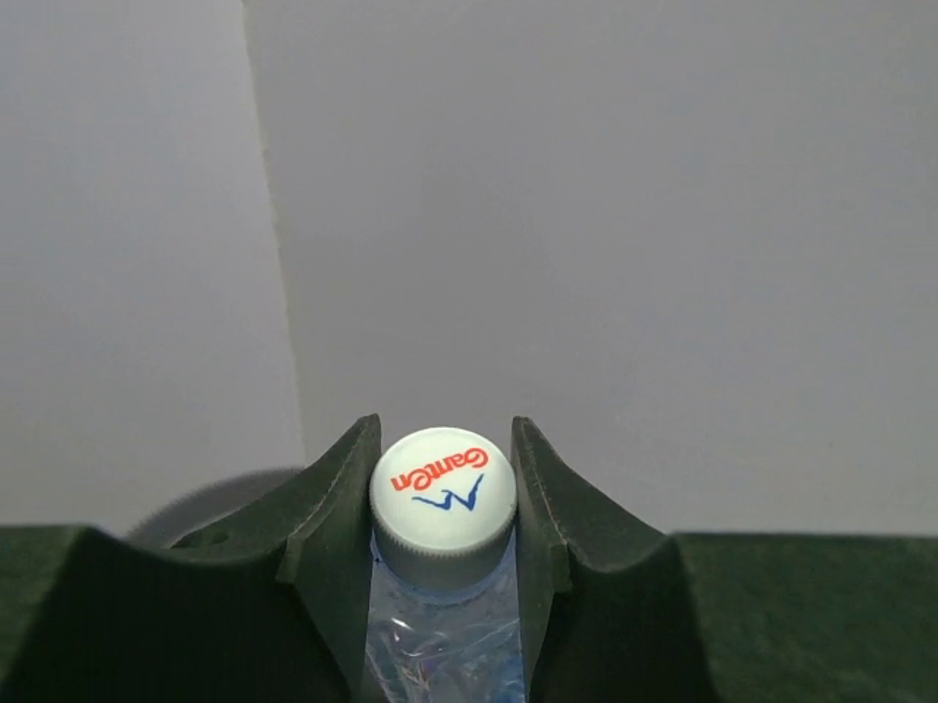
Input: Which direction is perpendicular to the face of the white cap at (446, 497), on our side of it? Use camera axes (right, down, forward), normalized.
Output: [0.04, -0.72, -0.70]
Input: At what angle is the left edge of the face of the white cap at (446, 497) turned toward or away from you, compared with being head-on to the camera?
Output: Toward me by 1°
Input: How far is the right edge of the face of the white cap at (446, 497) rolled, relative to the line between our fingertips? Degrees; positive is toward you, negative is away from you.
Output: -3
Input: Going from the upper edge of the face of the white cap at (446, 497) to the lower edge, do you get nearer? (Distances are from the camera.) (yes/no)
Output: Yes
